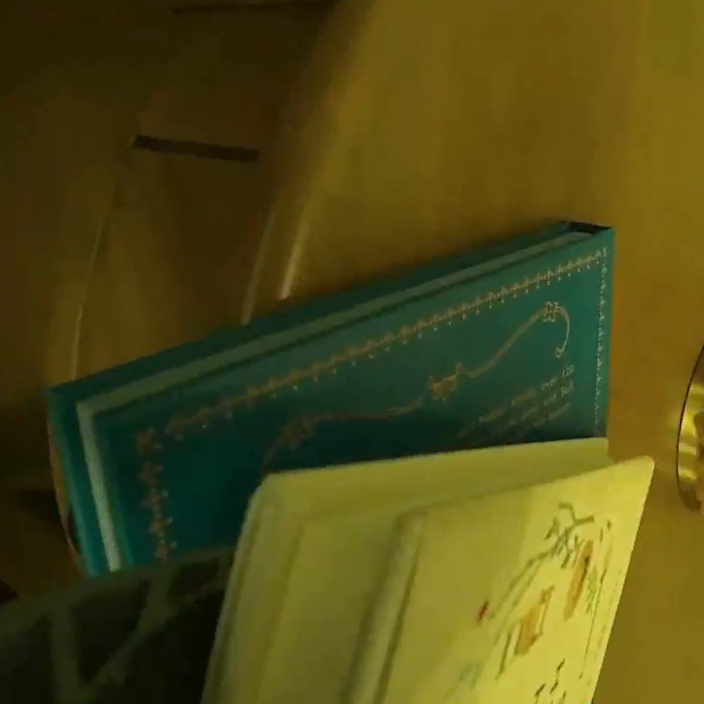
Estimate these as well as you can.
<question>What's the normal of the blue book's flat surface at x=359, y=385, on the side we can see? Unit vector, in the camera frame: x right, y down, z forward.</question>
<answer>[0.68, 0.21, -0.70]</answer>
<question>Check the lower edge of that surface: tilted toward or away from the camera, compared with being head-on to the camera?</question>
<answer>away from the camera</answer>
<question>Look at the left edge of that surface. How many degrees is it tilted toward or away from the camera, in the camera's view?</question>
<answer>45° toward the camera</answer>
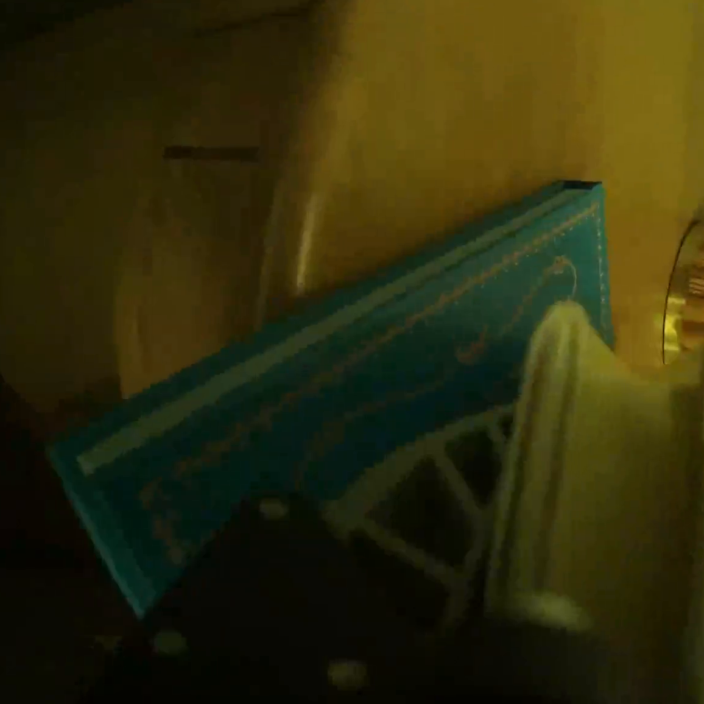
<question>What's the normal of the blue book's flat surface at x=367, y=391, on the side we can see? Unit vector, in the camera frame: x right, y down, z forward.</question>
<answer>[0.65, 0.17, -0.74]</answer>
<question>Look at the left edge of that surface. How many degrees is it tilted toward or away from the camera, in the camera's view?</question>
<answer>44° toward the camera</answer>
